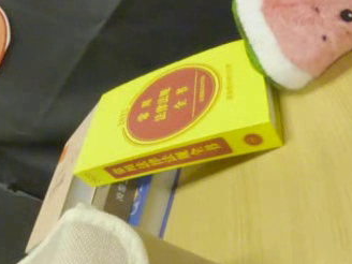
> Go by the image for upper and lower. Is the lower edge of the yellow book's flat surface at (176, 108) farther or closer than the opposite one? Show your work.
Normal (right, down, forward): (-0.54, -0.59, -0.60)
Result: Closer.
